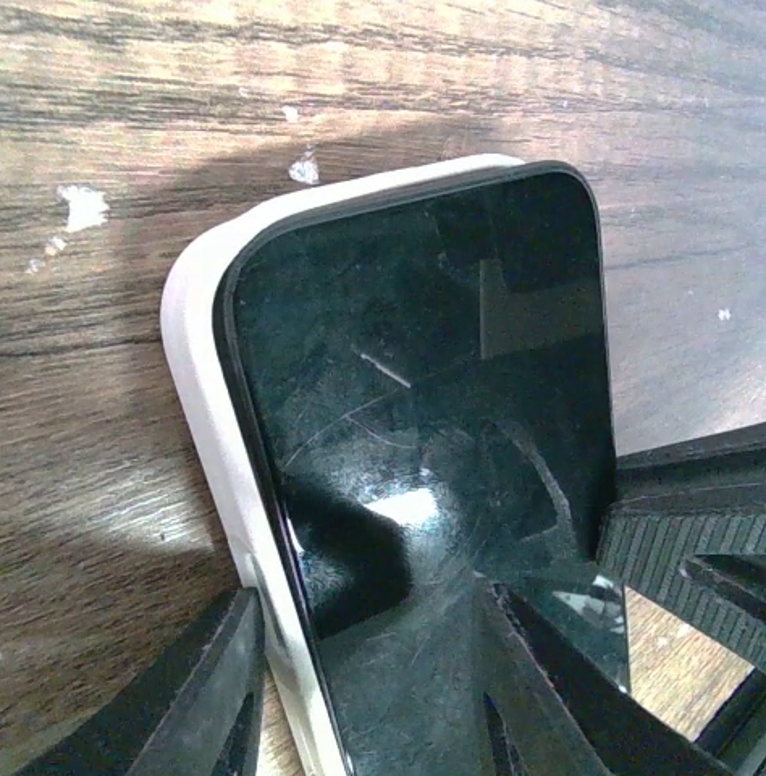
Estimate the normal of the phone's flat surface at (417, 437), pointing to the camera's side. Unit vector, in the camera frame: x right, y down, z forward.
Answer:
[0.58, 0.15, -0.80]
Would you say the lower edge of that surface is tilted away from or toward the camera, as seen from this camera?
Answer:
away
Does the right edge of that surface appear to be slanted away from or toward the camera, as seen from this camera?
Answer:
away
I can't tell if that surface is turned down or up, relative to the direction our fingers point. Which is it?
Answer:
up
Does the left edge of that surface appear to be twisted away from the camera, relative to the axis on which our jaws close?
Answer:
no
